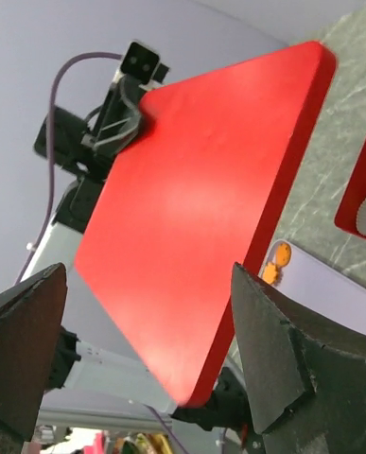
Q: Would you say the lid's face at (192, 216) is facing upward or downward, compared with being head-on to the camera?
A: Upward.
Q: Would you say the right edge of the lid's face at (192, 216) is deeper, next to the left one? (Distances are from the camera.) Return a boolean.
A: False
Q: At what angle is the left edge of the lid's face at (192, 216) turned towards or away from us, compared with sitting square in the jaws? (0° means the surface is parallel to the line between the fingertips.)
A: 57° away from us.
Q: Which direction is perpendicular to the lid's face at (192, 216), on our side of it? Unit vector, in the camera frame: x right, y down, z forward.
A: [-0.81, -0.30, -0.50]
